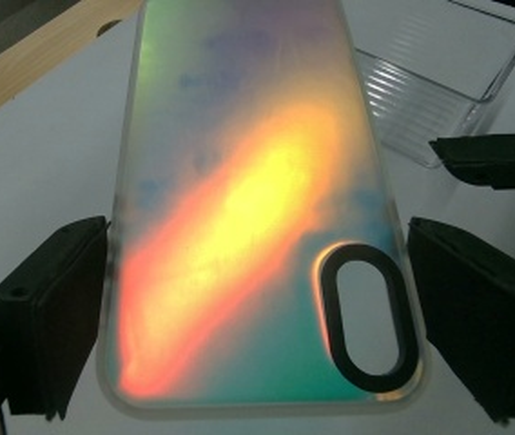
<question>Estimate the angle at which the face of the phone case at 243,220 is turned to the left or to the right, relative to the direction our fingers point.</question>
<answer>to the left by 3°</answer>
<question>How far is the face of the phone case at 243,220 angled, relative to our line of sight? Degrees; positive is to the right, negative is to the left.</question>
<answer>2</answer>
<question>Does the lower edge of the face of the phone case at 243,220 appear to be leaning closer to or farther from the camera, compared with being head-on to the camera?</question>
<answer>closer to the camera</answer>
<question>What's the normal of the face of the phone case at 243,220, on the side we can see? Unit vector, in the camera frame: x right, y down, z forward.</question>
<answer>[0.06, -0.45, -0.89]</answer>
